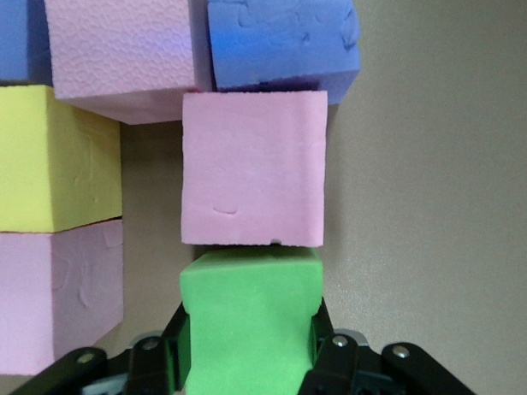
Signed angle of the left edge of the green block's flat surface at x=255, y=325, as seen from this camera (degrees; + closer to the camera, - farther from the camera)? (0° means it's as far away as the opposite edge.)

-3

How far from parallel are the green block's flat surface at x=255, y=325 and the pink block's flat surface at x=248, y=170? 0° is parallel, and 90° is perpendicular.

4 degrees

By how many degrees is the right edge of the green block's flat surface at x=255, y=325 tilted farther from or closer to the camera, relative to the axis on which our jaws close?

0 degrees

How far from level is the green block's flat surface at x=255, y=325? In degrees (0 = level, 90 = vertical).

4 degrees

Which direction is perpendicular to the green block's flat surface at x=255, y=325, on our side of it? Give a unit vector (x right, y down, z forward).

[-0.02, 0.04, -1.00]

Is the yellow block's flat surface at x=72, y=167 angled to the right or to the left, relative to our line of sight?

Right

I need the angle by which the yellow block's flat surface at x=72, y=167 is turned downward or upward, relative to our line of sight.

4 degrees up

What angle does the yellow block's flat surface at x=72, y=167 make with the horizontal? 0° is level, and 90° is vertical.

88 degrees

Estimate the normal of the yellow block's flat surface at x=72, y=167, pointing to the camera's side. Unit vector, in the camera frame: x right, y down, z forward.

[0.99, -0.01, -0.13]

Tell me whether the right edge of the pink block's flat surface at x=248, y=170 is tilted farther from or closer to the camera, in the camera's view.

Closer

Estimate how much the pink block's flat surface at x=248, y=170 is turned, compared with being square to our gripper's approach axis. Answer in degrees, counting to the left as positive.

4

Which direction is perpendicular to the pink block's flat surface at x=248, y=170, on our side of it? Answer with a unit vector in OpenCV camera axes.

[-0.10, 0.04, -0.99]

